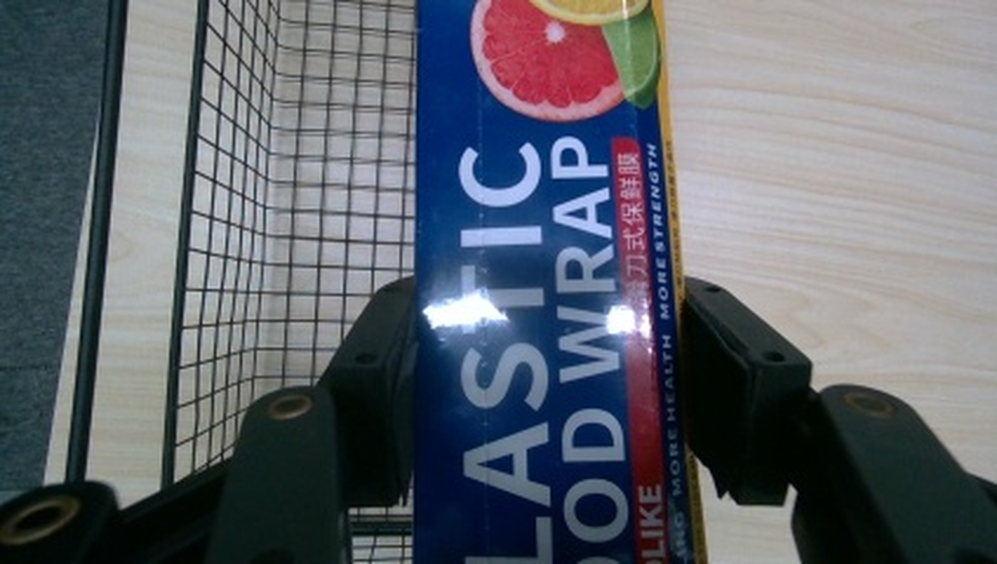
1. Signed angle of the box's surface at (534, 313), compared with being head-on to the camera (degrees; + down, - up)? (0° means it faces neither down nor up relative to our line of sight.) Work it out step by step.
Normal (right, down, forward): [0.00, -0.13, -0.99]
Result: -4
